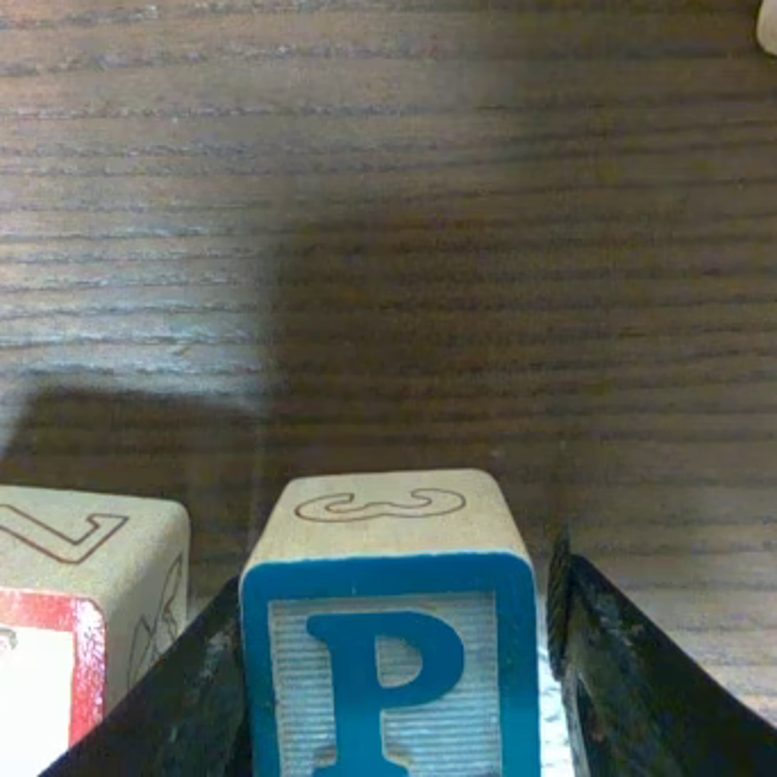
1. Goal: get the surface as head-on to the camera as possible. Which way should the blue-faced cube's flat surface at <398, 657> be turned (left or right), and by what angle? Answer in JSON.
{"turn": "left", "degrees": 4}
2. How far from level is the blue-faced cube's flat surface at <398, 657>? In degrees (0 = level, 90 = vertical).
5°
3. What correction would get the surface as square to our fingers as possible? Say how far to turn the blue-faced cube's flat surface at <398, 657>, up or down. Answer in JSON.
{"turn": "down", "degrees": 20}
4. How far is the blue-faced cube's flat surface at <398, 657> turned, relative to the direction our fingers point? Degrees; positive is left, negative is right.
-4
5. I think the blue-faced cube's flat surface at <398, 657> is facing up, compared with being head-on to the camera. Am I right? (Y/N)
N
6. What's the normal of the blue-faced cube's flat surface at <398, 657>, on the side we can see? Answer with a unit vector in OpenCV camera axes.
(0.06, 0.11, -0.99)
